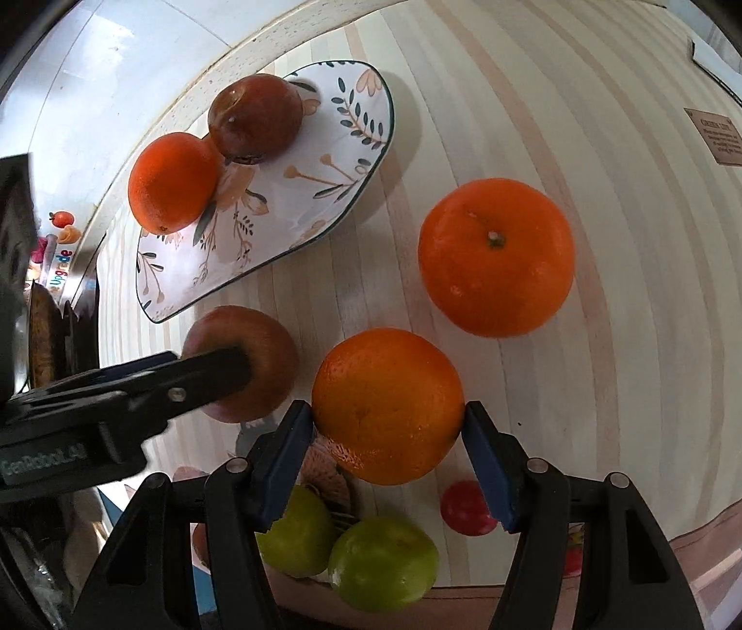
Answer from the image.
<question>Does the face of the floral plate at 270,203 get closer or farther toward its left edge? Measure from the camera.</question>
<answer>Farther.</answer>
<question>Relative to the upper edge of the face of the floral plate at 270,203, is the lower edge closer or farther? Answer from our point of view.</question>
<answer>Closer.</answer>
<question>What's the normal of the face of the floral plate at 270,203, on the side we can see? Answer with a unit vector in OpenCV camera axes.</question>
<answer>[-0.41, -0.08, -0.91]</answer>
